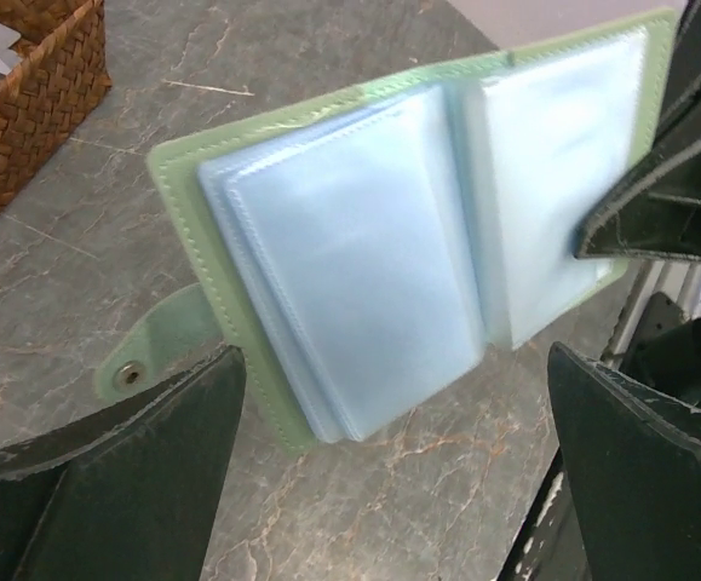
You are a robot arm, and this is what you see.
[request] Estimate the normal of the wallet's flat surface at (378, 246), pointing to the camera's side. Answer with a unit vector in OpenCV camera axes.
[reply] x=0.46, y=0.33, z=-0.83
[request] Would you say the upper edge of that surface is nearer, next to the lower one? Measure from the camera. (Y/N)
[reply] Y
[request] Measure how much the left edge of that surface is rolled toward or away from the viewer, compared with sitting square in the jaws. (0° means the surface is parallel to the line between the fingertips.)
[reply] 32° toward the viewer
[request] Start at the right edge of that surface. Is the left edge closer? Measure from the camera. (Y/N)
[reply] Y
